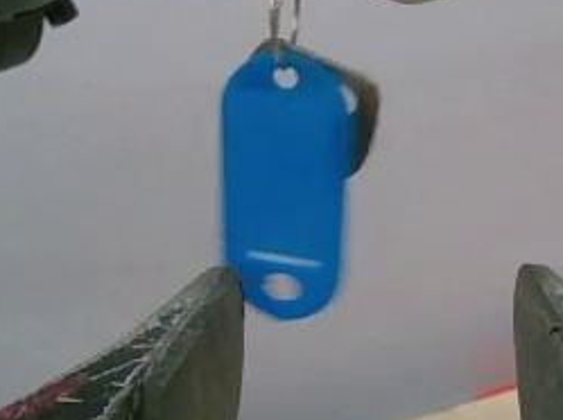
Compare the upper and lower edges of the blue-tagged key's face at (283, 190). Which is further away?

The lower edge

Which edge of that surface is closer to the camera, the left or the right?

The right edge

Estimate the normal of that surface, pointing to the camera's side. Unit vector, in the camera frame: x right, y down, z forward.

[-0.29, 0.20, -0.94]

